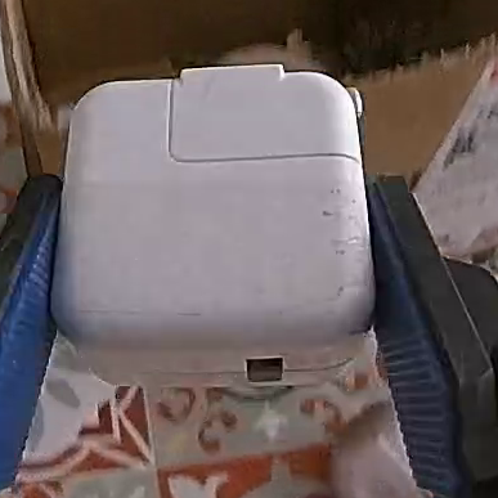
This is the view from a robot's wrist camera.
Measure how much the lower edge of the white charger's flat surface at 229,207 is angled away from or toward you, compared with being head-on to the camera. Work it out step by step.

Normal (right, down, forward): x=-0.02, y=-0.39, z=-0.92
Result: 26 degrees toward me

